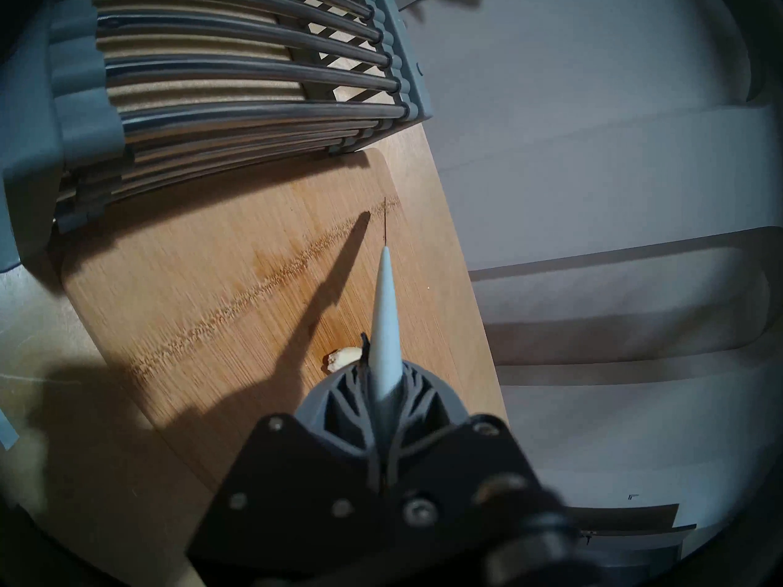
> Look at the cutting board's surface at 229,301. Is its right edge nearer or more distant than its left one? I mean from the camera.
More distant
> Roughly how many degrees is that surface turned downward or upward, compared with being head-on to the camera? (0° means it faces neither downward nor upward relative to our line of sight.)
4 deg upward
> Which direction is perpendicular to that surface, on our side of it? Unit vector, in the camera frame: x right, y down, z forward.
[0.83, -0.09, -0.55]
